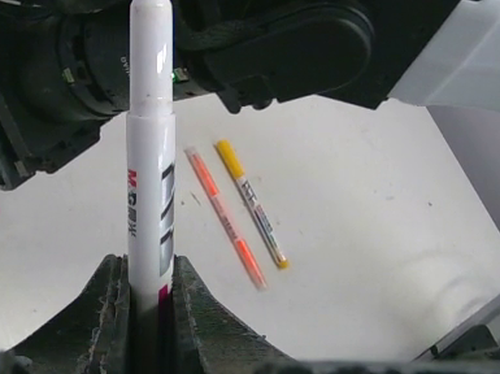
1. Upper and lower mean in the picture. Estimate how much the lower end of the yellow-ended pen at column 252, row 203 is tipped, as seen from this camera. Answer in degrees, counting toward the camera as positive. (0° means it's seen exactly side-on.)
6
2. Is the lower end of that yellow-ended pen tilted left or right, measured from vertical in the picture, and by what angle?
27° right.
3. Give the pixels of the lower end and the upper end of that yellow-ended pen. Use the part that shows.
column 285, row 268 and column 220, row 140
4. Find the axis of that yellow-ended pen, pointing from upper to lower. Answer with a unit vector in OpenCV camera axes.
[0.44, 0.89, -0.14]
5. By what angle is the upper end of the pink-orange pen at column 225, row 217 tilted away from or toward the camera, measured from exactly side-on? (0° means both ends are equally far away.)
6° away from the camera.
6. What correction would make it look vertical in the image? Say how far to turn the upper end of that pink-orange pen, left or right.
Turn it 28° right.
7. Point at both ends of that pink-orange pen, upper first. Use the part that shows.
column 188, row 147 and column 263, row 289
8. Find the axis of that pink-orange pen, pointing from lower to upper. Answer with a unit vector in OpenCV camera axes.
[-0.47, -0.87, 0.14]
